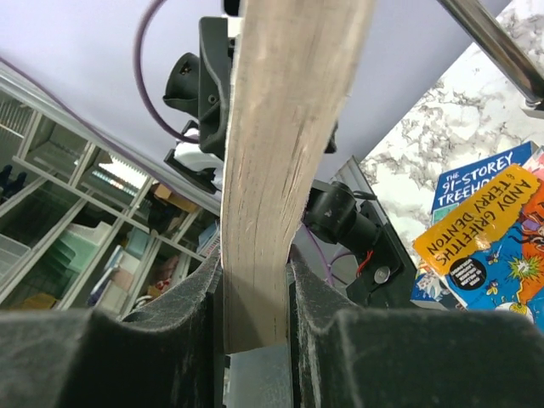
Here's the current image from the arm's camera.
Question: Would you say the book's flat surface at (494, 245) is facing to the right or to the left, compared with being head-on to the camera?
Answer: to the left

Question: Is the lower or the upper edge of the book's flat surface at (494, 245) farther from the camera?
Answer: the upper edge

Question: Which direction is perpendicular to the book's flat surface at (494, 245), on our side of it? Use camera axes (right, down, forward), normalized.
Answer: [-0.65, -0.42, -0.63]

